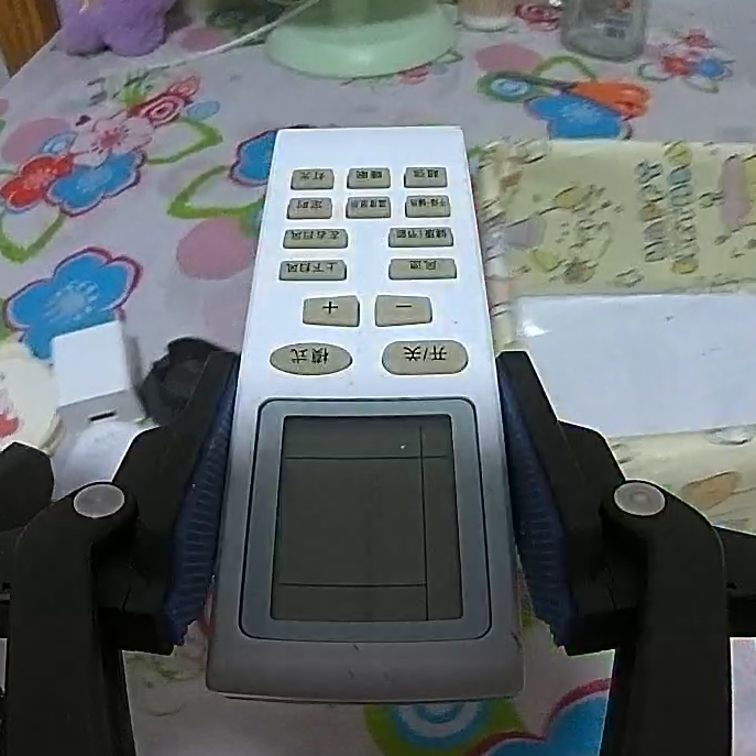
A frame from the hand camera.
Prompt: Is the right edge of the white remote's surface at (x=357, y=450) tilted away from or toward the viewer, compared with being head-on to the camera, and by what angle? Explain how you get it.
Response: Normal (right, down, forward): (-0.03, -0.51, -0.86)
Result: Toward the viewer by 4°.

